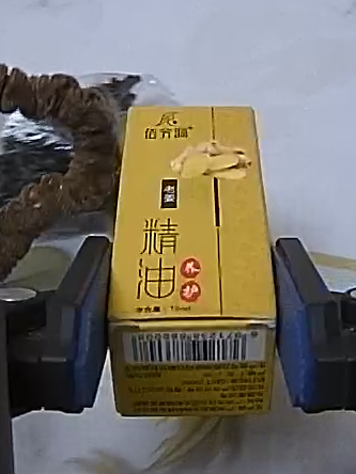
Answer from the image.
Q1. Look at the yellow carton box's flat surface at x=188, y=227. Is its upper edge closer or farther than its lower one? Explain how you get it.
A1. Normal (right, down, forward): x=-0.05, y=-0.72, z=-0.69
Result: farther

